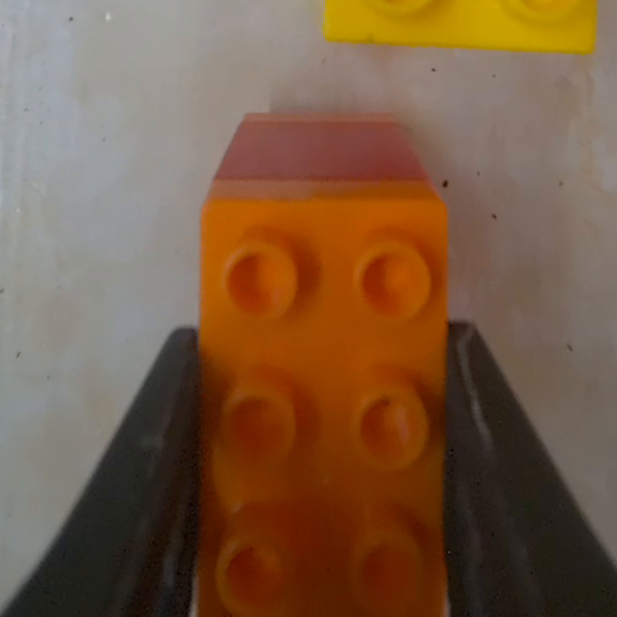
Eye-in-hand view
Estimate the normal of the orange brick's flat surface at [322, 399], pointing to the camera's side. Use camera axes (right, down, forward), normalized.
x=0.03, y=0.30, z=-0.95
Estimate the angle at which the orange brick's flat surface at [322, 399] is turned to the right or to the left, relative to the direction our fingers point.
right by 3 degrees
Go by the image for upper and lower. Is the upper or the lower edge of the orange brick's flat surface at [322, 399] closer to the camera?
upper
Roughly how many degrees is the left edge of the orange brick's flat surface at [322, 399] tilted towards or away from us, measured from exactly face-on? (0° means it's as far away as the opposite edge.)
towards by 3 degrees
